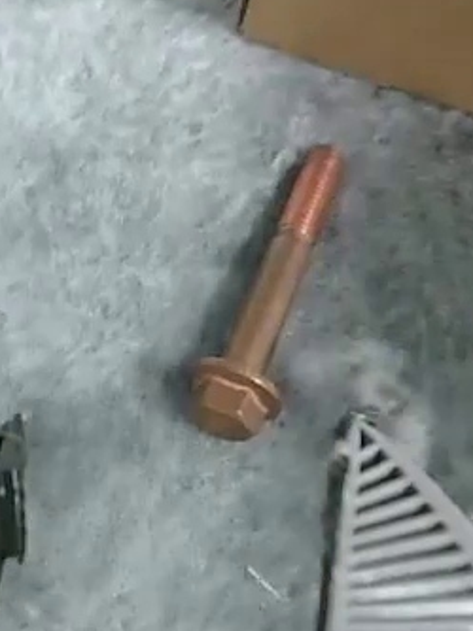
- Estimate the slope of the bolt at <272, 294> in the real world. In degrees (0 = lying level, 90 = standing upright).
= 4 degrees
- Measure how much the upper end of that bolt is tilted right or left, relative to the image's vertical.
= Right by 22 degrees
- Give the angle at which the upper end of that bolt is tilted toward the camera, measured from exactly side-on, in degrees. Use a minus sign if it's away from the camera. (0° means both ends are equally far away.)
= -33
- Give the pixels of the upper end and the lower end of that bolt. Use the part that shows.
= <331, 146> and <215, 436>
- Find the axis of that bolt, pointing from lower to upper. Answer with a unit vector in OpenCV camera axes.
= x=0.33, y=-0.80, z=0.50
